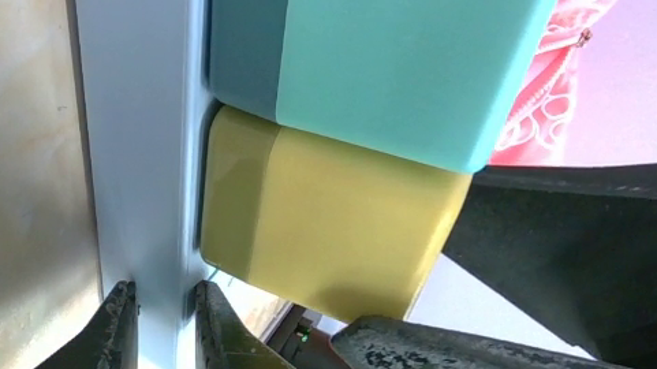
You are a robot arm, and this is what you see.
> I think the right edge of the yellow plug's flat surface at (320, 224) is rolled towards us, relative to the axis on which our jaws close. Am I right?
Yes.
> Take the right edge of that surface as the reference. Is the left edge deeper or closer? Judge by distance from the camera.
Deeper.
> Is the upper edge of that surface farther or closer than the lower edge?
Closer.
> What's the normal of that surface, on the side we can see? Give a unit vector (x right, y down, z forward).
x=-0.28, y=0.54, z=-0.80
